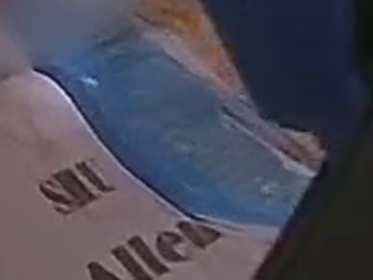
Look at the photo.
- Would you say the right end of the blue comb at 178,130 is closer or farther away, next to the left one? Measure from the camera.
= Closer.
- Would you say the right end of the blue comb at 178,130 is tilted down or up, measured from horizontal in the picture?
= Down.
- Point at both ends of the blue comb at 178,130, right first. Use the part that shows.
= 288,219 and 68,38
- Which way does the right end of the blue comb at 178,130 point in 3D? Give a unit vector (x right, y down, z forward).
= [0.72, 0.64, -0.26]
